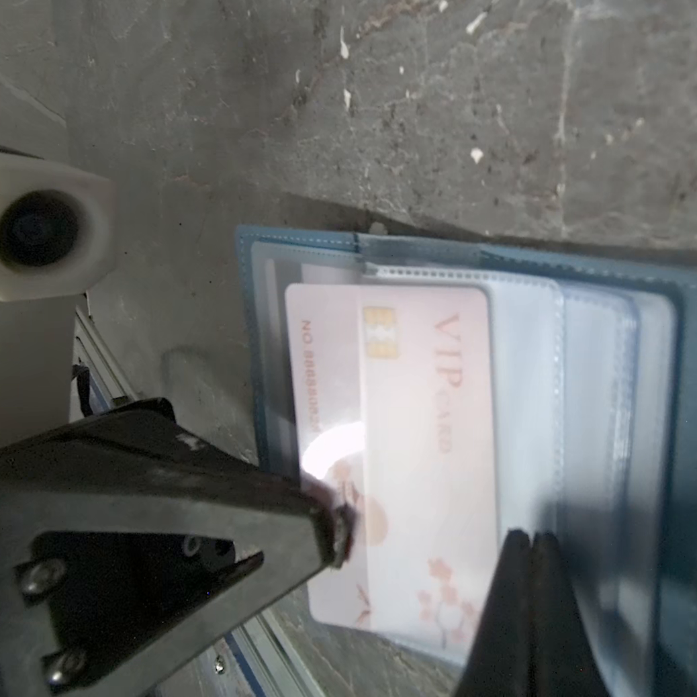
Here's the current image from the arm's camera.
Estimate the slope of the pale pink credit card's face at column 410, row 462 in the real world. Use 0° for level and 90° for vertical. 16 degrees.
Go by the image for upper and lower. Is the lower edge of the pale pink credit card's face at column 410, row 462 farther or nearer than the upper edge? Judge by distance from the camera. Farther.
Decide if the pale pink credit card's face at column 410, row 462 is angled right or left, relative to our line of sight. Left.
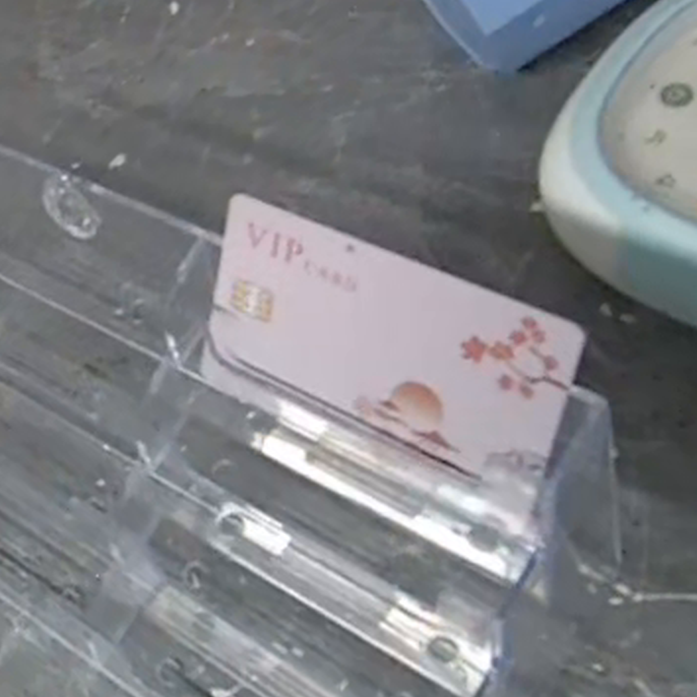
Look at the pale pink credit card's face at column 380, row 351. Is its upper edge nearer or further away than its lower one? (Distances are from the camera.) Nearer.
